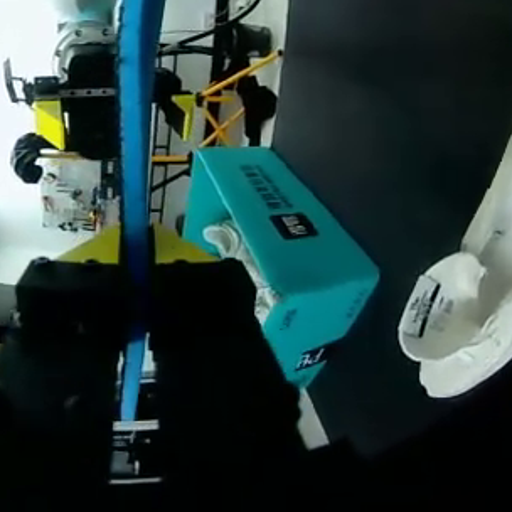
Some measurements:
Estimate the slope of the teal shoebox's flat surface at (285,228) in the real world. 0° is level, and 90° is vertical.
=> 90 deg
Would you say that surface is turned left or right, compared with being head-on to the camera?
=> right
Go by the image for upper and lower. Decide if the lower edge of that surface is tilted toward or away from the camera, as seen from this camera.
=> toward
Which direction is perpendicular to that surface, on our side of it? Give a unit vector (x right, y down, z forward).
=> (0.21, -0.75, -0.62)
